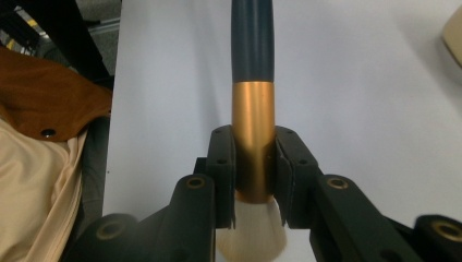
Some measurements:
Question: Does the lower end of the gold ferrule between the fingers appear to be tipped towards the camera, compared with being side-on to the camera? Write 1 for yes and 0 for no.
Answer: 0

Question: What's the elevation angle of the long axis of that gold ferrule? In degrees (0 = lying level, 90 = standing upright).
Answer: 32 degrees

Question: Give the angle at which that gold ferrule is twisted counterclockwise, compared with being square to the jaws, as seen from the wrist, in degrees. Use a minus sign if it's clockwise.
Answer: 3

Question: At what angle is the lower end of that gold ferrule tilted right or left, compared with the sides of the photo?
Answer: 1 degree right

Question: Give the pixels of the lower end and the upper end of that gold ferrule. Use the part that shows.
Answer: 256,202 and 253,81

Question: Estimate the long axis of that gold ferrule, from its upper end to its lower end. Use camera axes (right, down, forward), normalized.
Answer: [0.04, 0.99, 0.14]

